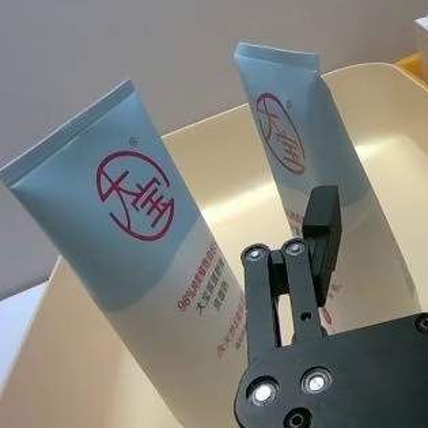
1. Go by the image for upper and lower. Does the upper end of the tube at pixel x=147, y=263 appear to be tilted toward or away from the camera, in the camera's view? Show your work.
Ends: upper x=58, y=107; lower x=237, y=417
Axis, lower to upper (right, down, forward): x=-0.44, y=-0.85, z=-0.28
Result: toward the camera
